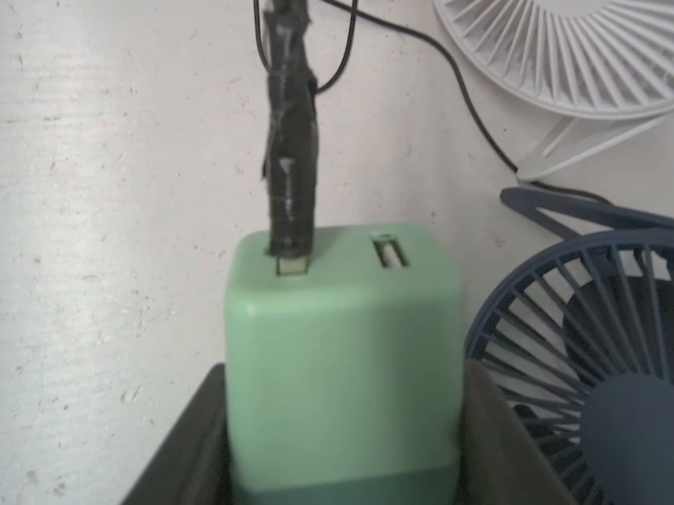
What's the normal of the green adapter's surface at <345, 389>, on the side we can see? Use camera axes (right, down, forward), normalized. x=0.14, y=0.33, z=-0.93
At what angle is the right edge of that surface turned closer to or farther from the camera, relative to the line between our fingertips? farther by 6 degrees
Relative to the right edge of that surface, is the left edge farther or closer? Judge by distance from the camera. closer
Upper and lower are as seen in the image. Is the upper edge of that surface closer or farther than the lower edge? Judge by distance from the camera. closer
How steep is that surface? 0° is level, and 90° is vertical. 15 degrees
